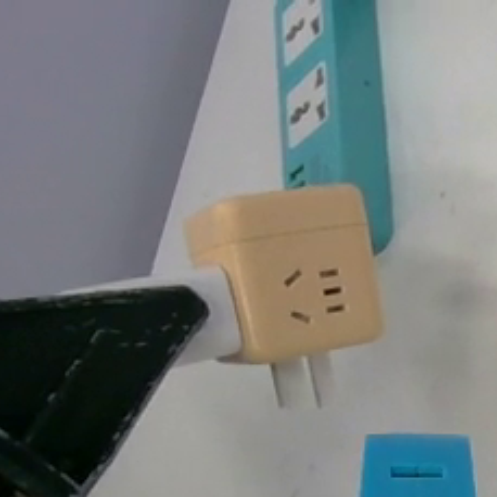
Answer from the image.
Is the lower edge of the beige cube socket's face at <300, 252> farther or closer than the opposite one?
closer

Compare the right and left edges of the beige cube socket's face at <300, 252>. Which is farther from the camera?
right

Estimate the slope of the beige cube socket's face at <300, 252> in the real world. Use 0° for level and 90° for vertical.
76 degrees

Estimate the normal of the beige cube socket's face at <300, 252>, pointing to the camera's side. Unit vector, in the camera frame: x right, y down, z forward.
[0.30, -0.20, -0.93]

